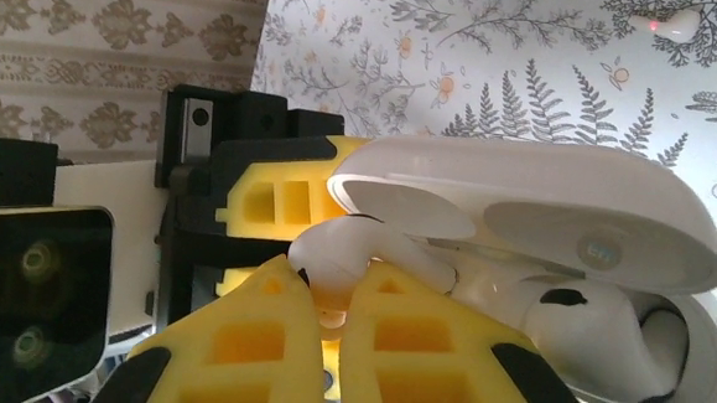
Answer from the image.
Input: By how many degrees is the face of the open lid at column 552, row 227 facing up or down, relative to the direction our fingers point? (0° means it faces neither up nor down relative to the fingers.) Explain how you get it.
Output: Normal (right, down, forward): (-0.44, 0.79, -0.43)
Fingers: (-0.07, -0.59, 0.80)
Result: 27° down
